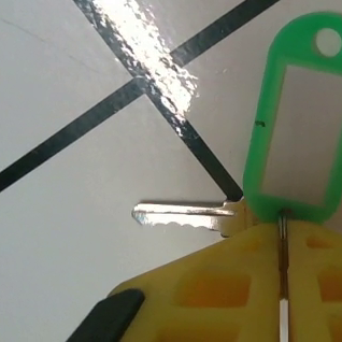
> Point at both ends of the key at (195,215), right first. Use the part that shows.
(256,219) and (132,209)
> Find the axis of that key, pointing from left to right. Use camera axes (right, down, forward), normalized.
[0.96, 0.09, -0.26]
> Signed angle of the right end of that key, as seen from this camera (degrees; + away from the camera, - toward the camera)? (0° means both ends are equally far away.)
-11
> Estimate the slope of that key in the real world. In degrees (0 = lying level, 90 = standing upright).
0°
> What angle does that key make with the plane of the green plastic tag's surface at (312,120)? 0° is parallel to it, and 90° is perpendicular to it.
0°
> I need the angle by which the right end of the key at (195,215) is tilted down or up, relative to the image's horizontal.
down by 5°
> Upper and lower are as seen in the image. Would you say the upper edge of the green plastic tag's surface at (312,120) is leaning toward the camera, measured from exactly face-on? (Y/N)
Y
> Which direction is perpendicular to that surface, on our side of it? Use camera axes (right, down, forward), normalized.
[-0.27, 0.46, -0.84]
